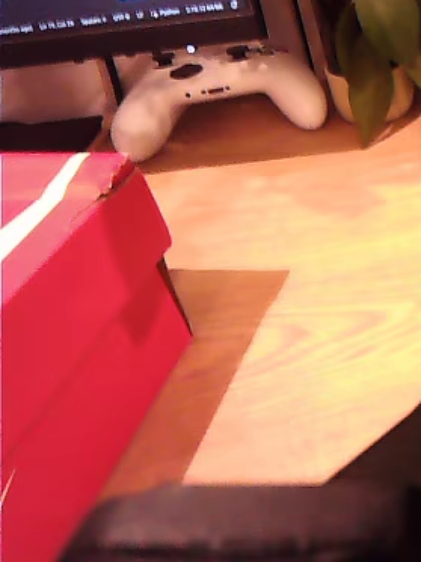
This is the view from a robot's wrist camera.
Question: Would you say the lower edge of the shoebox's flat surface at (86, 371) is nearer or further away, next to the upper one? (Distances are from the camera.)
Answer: Further away

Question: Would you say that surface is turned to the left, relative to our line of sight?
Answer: No

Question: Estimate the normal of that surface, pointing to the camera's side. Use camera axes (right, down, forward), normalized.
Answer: [0.89, 0.11, -0.43]

